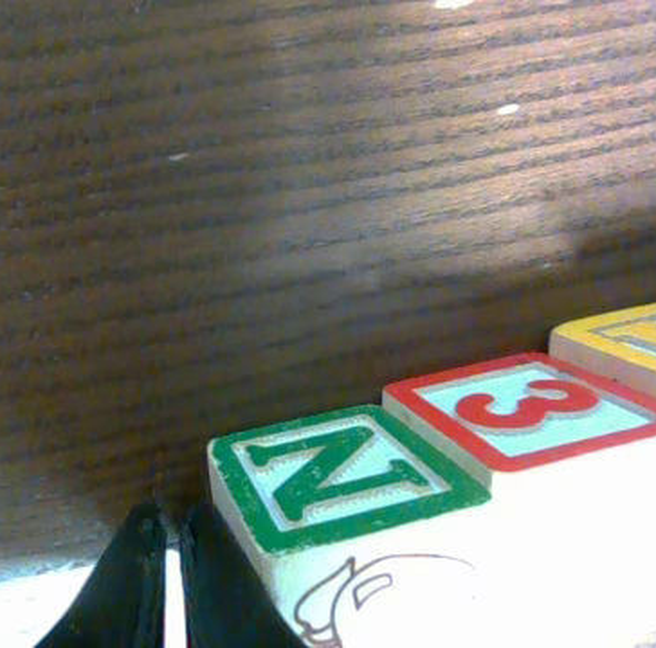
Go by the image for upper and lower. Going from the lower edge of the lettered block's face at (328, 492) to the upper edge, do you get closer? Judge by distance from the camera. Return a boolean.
False
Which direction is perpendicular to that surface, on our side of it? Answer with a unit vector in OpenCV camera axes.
[-0.02, -0.92, -0.38]
